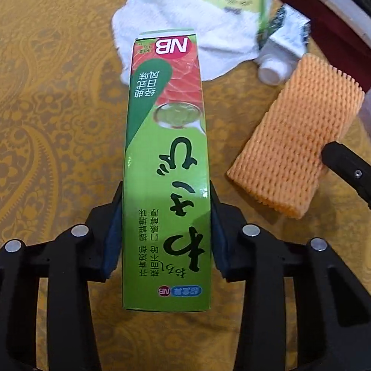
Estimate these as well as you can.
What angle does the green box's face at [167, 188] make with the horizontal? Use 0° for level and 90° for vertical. 13°
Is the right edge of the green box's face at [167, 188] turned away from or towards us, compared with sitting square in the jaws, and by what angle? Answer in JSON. {"direction": "towards", "degrees": 6}
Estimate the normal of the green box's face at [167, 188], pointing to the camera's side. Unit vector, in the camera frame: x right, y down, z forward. (-0.01, -0.15, -0.99)
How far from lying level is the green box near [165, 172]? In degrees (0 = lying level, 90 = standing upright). 5°
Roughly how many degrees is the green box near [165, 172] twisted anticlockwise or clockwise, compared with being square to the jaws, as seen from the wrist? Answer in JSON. {"direction": "none", "degrees": 0}
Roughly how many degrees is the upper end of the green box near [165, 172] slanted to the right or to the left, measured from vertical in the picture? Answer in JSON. {"direction": "none", "degrees": 0}
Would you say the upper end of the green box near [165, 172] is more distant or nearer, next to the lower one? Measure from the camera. more distant
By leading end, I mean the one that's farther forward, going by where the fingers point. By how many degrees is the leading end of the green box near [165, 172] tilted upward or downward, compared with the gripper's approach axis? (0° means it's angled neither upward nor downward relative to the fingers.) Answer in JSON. {"direction": "up", "degrees": 52}
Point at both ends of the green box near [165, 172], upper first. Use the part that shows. [165, 29] and [165, 312]
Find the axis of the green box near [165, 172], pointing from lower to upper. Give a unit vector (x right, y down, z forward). (-0.02, -0.99, 0.15)
